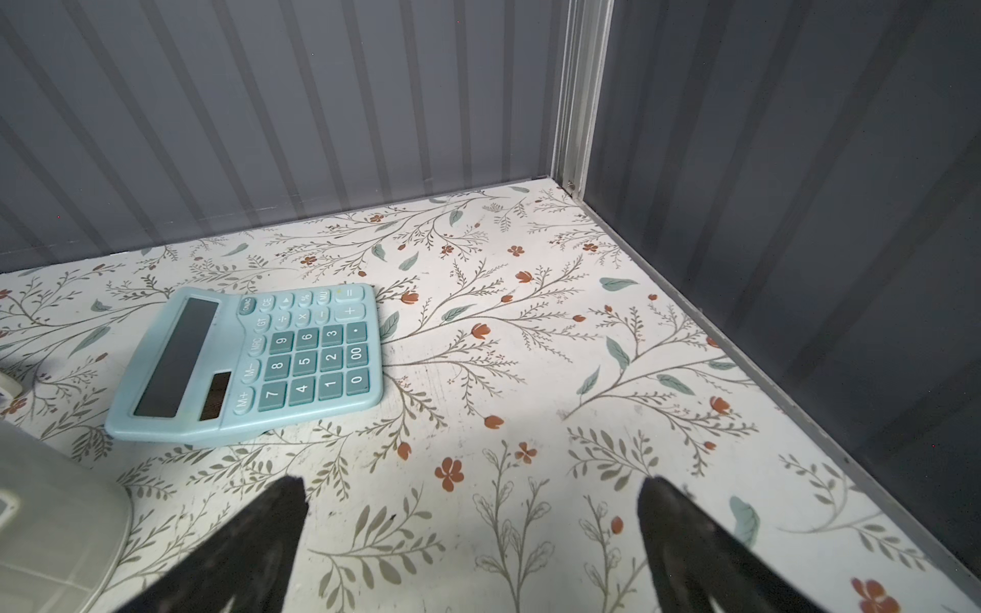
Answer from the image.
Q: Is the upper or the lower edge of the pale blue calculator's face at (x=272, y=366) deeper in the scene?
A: Upper.
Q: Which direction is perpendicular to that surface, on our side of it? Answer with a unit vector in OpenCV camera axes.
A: (0.11, -0.74, -0.66)
